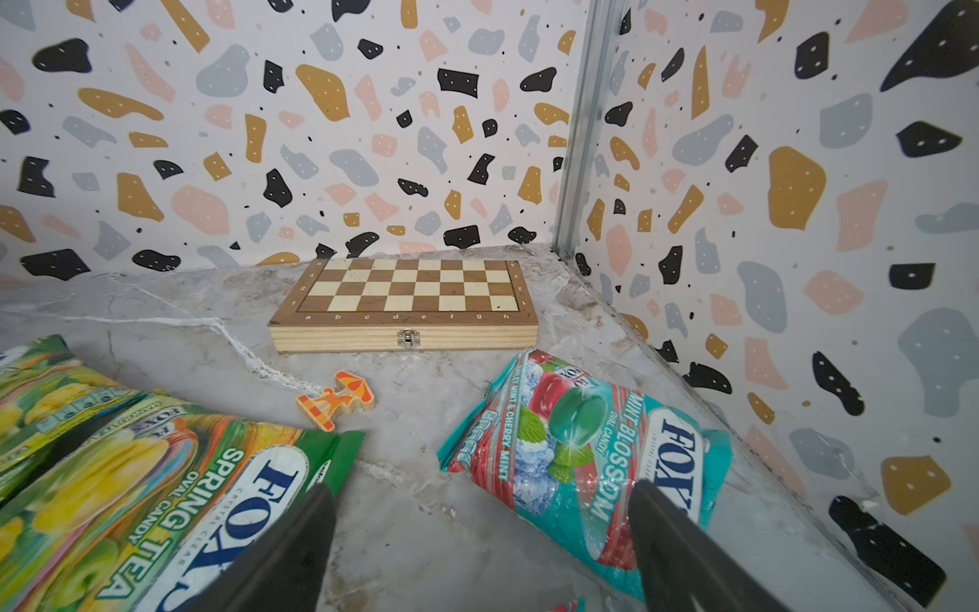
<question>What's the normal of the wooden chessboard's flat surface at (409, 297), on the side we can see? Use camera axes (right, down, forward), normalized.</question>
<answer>[0.06, -0.83, -0.56]</answer>
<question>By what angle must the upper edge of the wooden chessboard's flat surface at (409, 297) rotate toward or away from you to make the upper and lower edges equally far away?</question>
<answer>Turn it toward me by 58 degrees.</answer>
